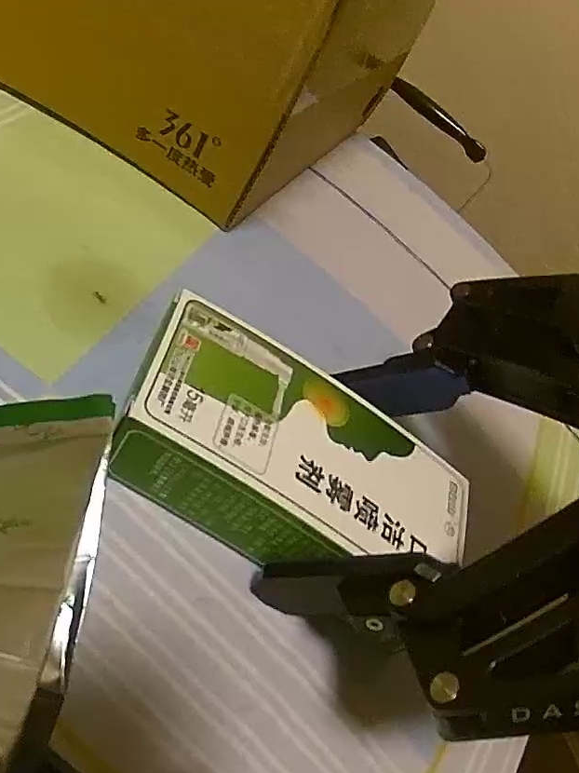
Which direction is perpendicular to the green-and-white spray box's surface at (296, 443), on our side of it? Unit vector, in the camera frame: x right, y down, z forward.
[0.50, -0.54, -0.68]
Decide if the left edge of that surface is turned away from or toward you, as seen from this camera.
Toward
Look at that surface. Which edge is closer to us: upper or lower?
Lower
